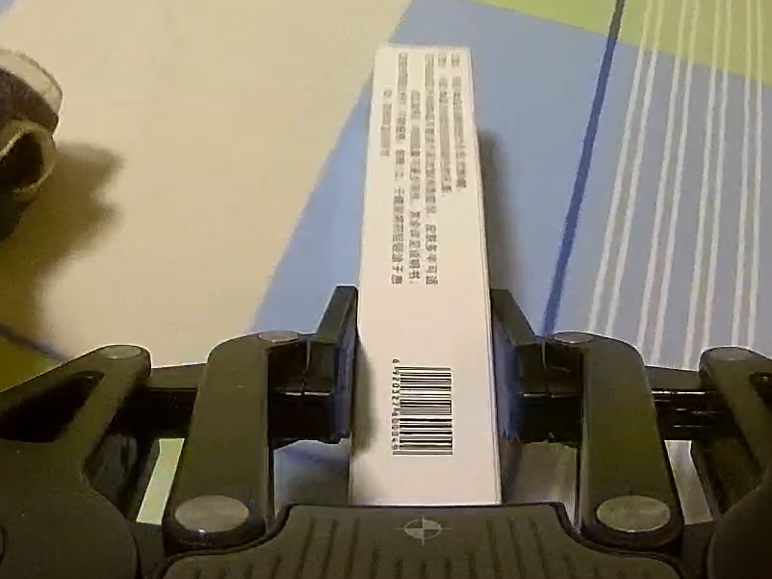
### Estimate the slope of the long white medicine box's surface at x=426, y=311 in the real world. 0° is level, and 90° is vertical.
9°

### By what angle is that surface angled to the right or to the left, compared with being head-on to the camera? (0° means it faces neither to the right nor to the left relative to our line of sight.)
0°

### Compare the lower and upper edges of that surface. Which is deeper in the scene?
the upper edge

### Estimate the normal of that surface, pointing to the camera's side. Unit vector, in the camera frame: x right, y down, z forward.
x=-0.04, y=-0.54, z=-0.84

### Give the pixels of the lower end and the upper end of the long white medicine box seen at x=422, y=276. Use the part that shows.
x=421, y=505 and x=422, y=44

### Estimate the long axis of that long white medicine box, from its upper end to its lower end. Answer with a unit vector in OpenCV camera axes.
x=-0.03, y=0.84, z=-0.54

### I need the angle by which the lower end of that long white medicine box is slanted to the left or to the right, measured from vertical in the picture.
0°

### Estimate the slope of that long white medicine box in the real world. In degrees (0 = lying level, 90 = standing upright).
7°

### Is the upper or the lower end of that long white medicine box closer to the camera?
the lower end

